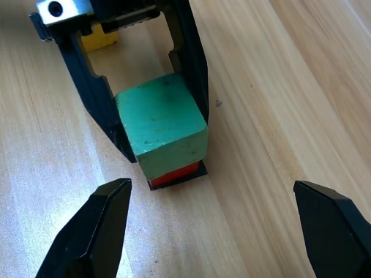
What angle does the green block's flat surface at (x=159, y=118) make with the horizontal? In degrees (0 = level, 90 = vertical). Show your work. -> Normal (right, down, forward): x=-0.01, y=-0.49, z=-0.87
Up: x=0.06, y=-0.47, z=-0.88
Result: 4°
